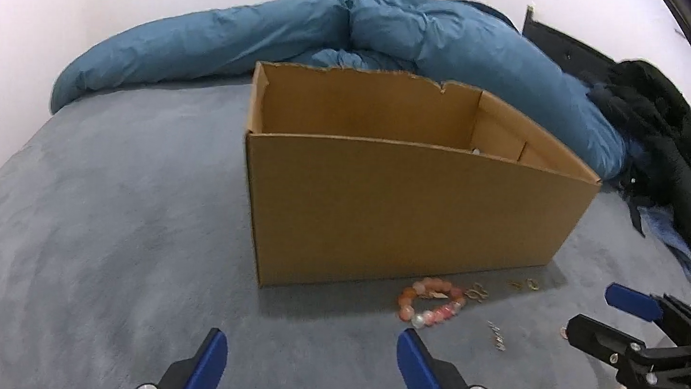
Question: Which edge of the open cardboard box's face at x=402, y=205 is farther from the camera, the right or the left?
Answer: Right.

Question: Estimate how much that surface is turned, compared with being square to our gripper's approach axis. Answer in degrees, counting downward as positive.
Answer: 35

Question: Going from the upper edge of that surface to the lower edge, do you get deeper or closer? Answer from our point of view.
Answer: Deeper.

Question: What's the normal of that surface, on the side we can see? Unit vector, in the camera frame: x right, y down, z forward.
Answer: (0.19, 0.60, -0.78)

